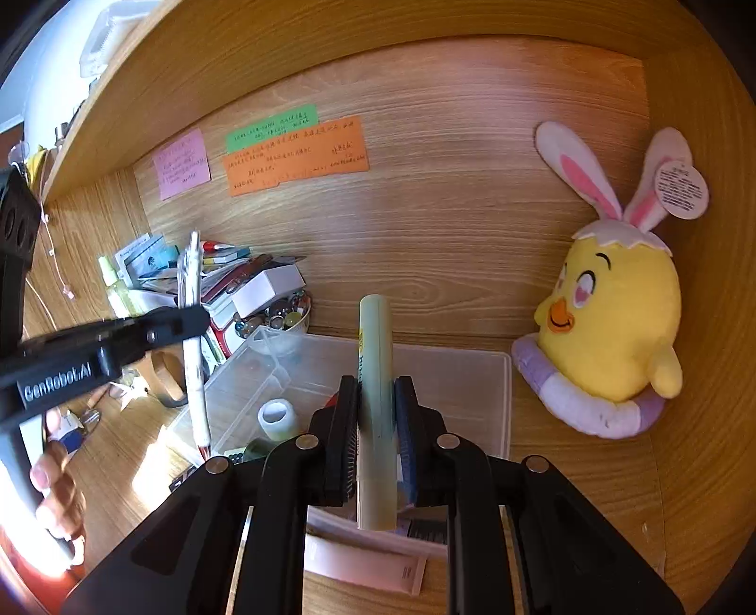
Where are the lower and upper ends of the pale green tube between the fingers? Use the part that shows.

[376, 530] and [375, 294]

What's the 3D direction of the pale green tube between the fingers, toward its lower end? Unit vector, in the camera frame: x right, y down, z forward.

(0.01, 0.82, -0.58)

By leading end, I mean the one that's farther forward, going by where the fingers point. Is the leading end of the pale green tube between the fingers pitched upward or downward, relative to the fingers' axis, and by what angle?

41 degrees upward

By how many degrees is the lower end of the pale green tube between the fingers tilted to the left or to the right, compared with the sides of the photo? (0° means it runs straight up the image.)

0 degrees

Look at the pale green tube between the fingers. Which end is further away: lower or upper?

the upper end

